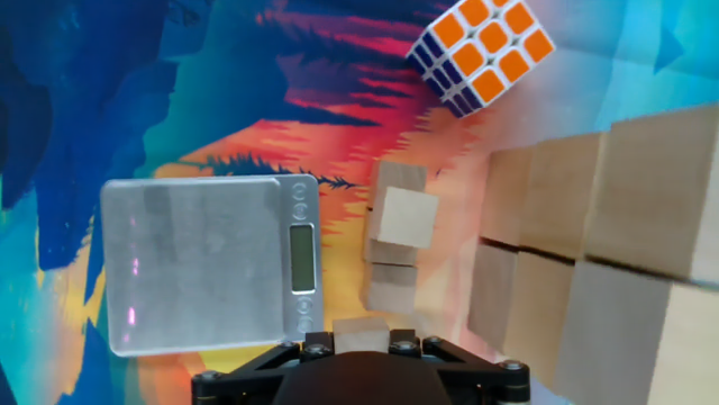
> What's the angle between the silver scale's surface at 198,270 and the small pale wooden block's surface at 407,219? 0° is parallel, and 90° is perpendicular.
1°
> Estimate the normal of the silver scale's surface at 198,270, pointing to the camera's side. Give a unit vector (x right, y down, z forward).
x=0.15, y=0.02, z=-0.99
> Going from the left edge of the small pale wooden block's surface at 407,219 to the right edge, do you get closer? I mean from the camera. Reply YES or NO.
NO
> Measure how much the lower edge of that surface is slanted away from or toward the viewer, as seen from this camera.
away from the viewer by 3°
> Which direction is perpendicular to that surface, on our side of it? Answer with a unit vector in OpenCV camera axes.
x=0.16, y=0.01, z=-0.99
